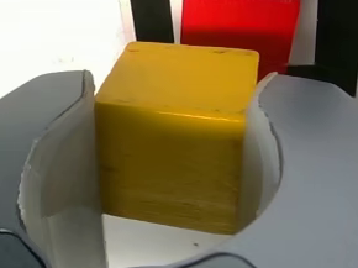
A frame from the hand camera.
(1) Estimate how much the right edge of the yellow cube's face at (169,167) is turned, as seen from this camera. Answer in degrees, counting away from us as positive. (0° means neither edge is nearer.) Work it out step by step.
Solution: Normal (right, down, forward): x=-0.14, y=0.41, z=-0.90
Result: -10
